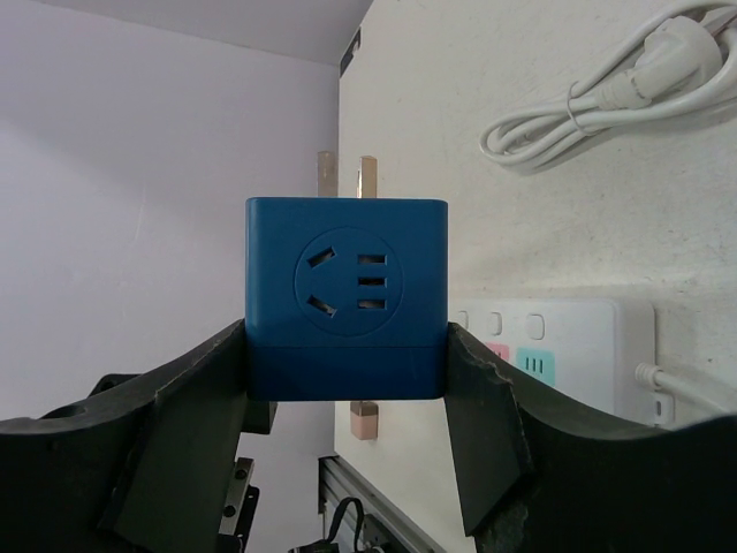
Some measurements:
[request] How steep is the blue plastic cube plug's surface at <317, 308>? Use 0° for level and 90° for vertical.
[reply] 75 deg
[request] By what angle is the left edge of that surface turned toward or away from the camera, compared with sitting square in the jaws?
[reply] Toward by 6 deg
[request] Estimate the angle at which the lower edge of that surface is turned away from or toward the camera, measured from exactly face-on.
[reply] Away by 5 deg
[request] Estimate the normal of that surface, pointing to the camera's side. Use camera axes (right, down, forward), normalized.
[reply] x=0.10, y=0.01, z=-1.00
